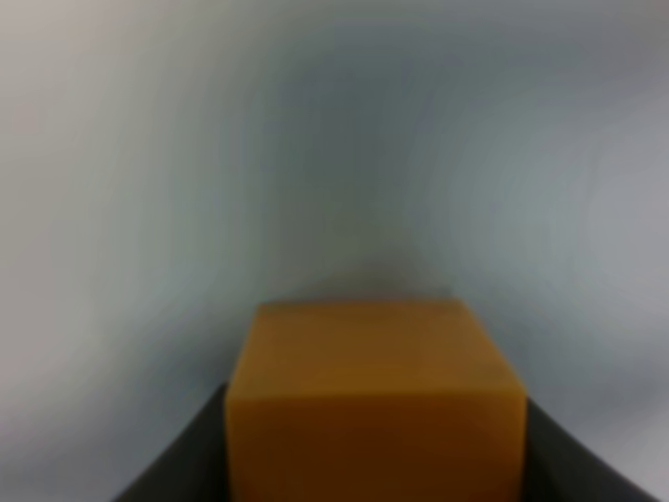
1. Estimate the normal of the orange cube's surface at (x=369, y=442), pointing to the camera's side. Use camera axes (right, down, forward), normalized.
x=0.04, y=0.24, z=-0.97
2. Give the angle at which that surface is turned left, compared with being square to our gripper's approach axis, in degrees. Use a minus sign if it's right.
-1
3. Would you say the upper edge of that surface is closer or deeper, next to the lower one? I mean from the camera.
Closer.
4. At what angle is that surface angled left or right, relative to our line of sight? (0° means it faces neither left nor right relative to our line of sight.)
Right by 6 deg.
